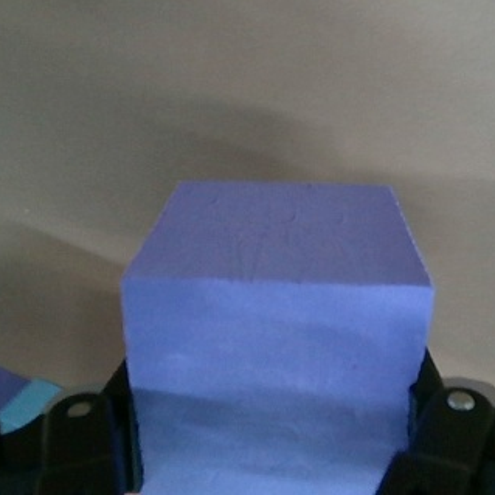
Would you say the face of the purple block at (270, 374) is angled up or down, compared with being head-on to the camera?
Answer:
down
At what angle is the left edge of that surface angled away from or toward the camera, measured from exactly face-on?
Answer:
2 degrees away from the camera
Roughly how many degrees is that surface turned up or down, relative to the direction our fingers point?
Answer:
8 degrees down
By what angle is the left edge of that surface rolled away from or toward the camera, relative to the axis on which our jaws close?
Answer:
2 degrees toward the camera
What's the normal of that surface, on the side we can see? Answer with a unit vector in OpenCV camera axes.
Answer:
x=-0.07, y=0.44, z=-0.90
